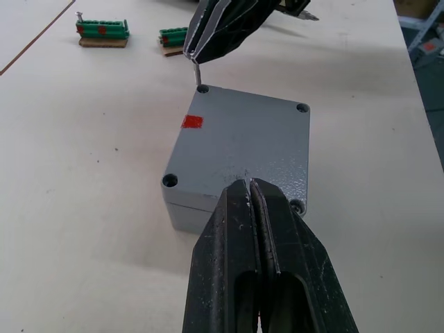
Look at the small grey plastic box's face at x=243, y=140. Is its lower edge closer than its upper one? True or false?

True

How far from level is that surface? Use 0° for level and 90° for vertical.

1°

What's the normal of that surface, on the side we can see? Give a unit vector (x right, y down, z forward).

[0.06, -0.55, -0.83]

